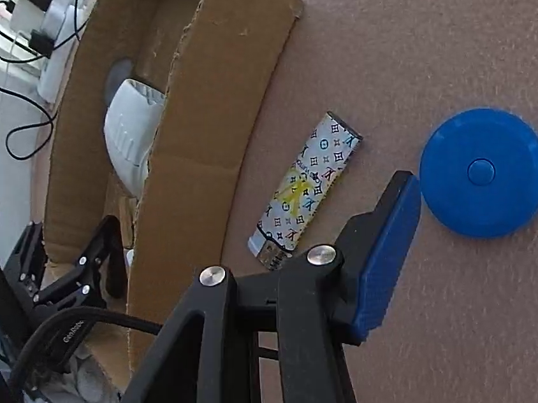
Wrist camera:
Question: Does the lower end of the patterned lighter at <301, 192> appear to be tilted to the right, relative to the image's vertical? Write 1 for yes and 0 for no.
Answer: 0

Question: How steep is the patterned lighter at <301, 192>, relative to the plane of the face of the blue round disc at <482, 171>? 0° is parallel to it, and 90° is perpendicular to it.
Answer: 0 deg

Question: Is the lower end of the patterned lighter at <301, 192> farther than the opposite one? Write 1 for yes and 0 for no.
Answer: 1

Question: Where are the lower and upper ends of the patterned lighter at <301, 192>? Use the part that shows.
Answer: <263, 265> and <342, 120>

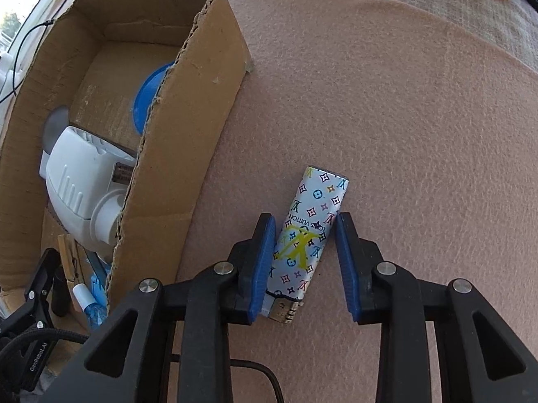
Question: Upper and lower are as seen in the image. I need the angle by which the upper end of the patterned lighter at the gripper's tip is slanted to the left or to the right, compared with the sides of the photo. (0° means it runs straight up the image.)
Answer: 19 deg to the right

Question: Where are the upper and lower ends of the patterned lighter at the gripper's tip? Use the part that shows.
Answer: <326, 171> and <275, 320>

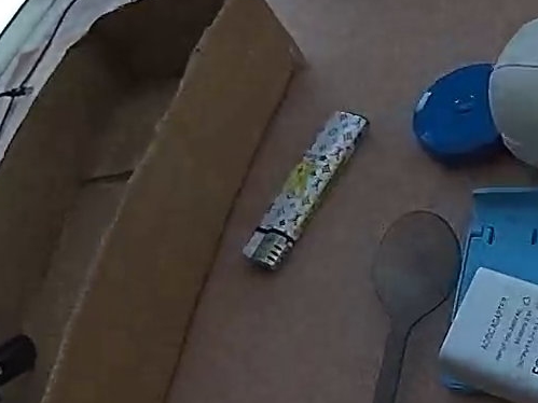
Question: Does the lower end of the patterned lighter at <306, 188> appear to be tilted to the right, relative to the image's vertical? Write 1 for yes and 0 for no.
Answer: 0

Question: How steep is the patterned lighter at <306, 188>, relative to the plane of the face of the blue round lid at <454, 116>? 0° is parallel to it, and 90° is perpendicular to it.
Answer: 1 deg

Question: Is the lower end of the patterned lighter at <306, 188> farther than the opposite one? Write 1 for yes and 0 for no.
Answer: 0

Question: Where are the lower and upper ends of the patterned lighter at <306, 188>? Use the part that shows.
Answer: <258, 266> and <356, 112>

